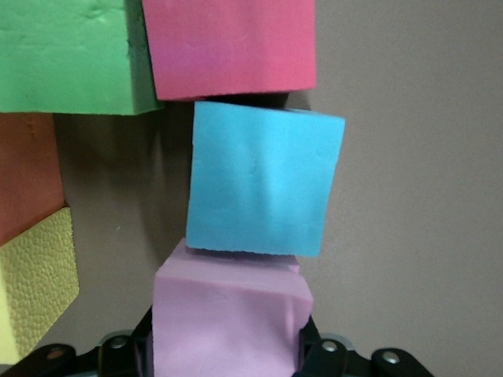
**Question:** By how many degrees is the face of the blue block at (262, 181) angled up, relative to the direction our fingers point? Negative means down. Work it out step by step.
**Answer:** Normal (right, down, forward): (0.04, 0.29, -0.96)
Fingers: (0.00, -0.04, 1.00)
Result: -15

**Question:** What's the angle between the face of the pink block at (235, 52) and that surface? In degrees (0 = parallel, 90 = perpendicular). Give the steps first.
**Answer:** Normal (right, down, forward): (0.02, 0.28, -0.96)
Other normal: (0.04, 0.29, -0.96)
Result: 1°

